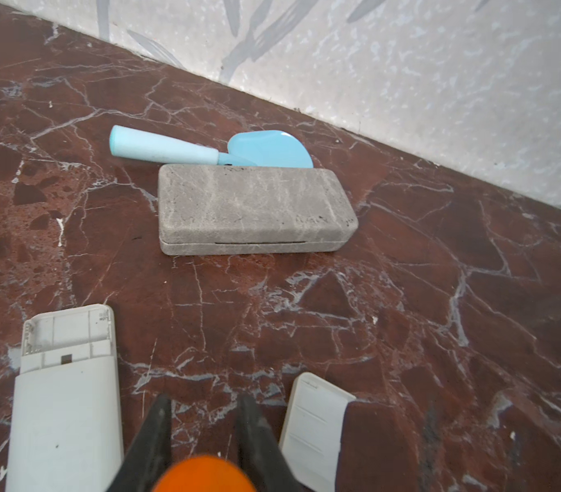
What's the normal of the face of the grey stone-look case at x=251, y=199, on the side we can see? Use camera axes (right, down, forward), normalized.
[0.35, -0.55, -0.76]
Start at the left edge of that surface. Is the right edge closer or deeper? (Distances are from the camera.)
deeper
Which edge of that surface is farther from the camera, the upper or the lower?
the upper edge
